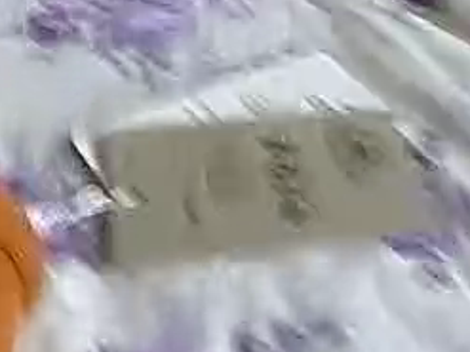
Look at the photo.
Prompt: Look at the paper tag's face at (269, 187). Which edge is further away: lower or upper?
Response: the upper edge

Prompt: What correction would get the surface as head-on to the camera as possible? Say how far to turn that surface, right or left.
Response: turn it left by 6 deg

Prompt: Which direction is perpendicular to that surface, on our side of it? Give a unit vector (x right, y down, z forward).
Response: (0.05, -0.73, -0.68)

